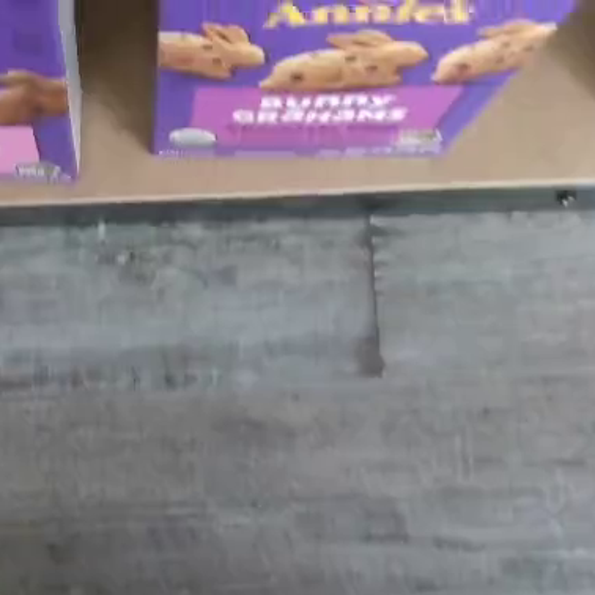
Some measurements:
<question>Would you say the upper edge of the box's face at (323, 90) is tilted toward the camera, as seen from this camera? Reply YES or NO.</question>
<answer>YES</answer>
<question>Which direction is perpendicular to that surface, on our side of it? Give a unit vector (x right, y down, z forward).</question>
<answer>[0.02, 0.98, -0.18]</answer>
